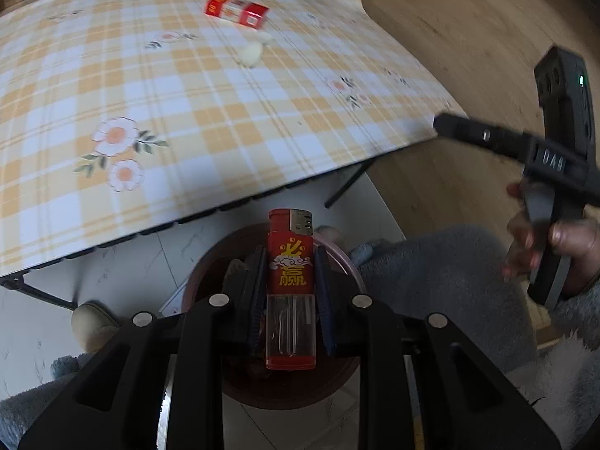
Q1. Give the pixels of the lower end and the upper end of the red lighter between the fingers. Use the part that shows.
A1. column 289, row 370 and column 291, row 209

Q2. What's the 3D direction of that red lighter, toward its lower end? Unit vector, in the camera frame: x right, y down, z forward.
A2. [0.00, 0.91, -0.42]

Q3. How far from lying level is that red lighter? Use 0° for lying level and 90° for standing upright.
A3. 1 deg

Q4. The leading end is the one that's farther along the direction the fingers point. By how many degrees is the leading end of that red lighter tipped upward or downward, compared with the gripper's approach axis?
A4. up by 41 deg

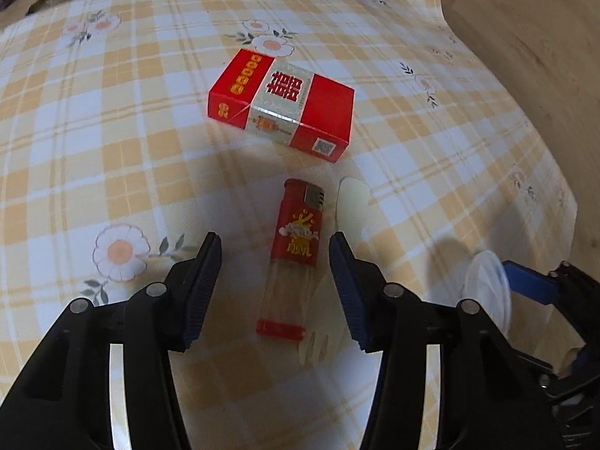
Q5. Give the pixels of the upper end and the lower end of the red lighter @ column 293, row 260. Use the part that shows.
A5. column 308, row 181 and column 276, row 337

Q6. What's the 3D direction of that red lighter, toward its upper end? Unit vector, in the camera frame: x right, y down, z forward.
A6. [0.17, -0.93, 0.34]

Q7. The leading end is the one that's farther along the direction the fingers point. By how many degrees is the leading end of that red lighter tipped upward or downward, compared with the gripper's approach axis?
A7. up by 44 deg

